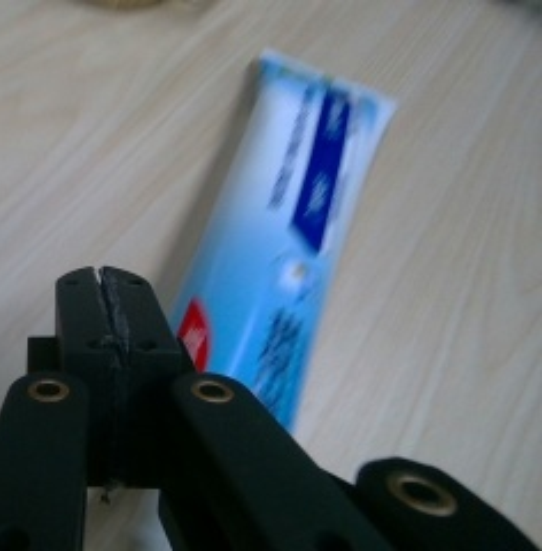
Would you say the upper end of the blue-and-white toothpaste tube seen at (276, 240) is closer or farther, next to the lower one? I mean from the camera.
farther
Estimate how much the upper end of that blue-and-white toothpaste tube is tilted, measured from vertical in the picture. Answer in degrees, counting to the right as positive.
19
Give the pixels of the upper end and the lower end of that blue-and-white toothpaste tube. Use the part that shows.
(339, 58) and (220, 401)
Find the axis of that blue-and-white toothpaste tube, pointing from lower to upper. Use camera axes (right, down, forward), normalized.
[0.25, -0.78, 0.58]
